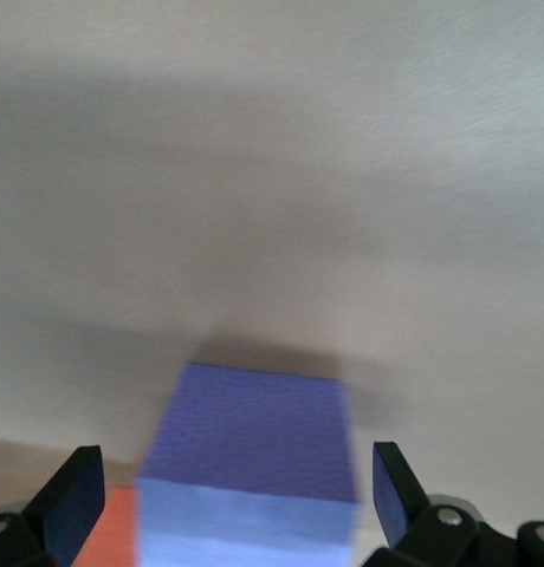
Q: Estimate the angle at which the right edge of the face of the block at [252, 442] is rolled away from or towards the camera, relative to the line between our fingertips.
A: Away by 6°
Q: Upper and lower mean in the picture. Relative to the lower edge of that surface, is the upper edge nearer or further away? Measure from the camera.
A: Further away
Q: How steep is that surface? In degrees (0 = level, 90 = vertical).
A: 87°
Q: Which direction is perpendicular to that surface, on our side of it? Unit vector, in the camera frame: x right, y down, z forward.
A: (0.09, -0.95, -0.30)
